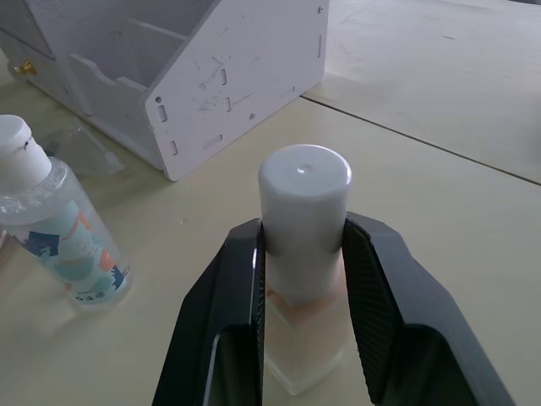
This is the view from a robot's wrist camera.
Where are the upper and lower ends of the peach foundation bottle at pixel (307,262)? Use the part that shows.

(306,144) and (307,395)

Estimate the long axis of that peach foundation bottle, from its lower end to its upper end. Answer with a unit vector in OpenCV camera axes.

(-0.07, -0.82, -0.56)

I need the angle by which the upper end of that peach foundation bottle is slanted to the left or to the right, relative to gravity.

4° left

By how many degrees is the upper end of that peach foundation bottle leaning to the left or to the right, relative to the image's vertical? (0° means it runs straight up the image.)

0°

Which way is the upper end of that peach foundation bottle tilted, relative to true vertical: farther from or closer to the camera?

farther

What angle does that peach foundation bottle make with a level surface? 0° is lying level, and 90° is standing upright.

77°

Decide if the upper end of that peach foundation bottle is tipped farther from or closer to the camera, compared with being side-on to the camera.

closer

